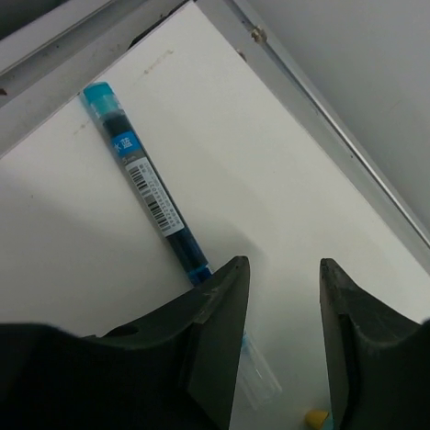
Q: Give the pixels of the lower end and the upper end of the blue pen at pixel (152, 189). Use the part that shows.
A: (204, 280) and (93, 84)
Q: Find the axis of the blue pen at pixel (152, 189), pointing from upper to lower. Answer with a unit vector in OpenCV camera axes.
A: (0.47, 0.88, 0.05)
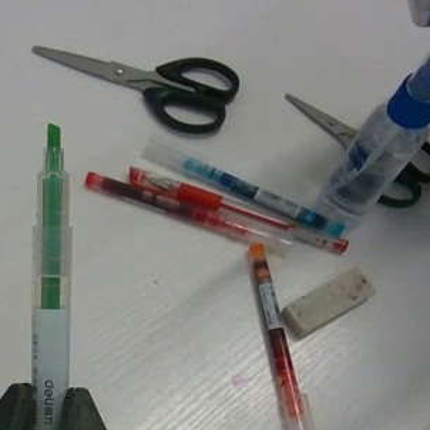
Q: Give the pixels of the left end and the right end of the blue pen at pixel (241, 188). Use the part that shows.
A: (146, 145) and (341, 233)
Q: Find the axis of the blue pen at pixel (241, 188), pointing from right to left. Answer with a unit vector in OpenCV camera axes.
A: (-0.89, -0.44, 0.14)
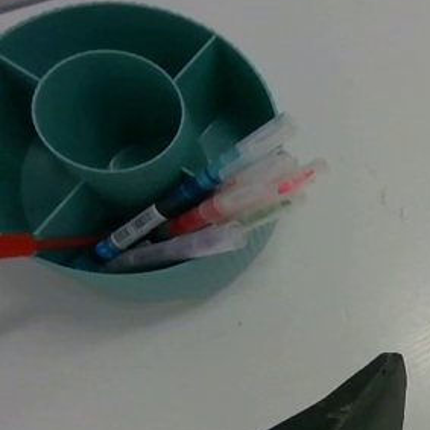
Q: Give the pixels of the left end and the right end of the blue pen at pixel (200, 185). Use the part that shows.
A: (98, 256) and (294, 121)
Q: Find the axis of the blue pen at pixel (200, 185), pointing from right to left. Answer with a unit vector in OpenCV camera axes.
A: (-0.74, 0.55, 0.39)
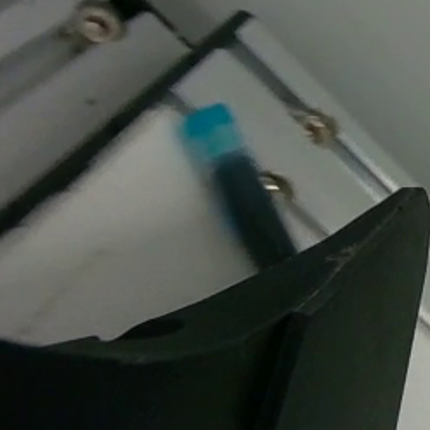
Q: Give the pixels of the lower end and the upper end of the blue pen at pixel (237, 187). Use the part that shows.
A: (276, 263) and (198, 108)
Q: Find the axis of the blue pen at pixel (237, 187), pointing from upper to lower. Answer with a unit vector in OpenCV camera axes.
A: (0.44, 0.90, -0.06)
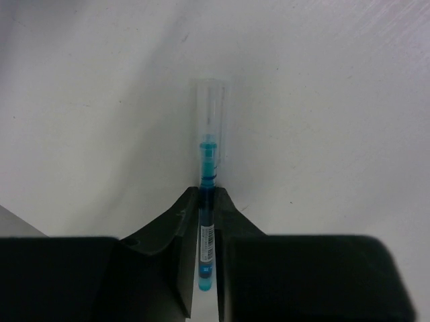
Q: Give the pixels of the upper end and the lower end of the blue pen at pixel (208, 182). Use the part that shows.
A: (212, 79) and (204, 290)
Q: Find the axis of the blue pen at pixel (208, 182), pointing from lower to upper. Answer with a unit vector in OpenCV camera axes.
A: (0.04, -0.96, -0.29)
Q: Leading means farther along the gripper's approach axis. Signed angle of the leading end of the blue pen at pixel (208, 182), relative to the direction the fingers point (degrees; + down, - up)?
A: -57
